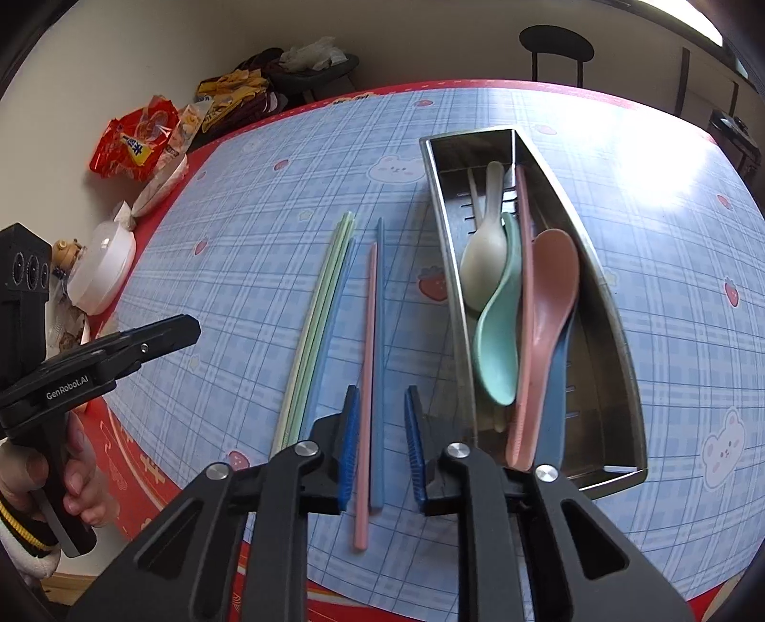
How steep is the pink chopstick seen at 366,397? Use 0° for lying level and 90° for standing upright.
1°
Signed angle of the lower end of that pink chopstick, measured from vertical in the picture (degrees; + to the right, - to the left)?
-3
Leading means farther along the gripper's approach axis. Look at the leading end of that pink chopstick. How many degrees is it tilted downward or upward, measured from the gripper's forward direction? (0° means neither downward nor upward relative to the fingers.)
Upward by 49°
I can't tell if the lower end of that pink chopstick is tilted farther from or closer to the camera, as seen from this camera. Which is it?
Closer to the camera
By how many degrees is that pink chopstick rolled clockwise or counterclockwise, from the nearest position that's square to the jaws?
Clockwise by 2°
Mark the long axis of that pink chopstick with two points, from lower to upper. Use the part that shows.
360,550 and 374,242
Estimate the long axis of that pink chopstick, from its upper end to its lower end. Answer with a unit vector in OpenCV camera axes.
(-0.03, 0.89, -0.46)
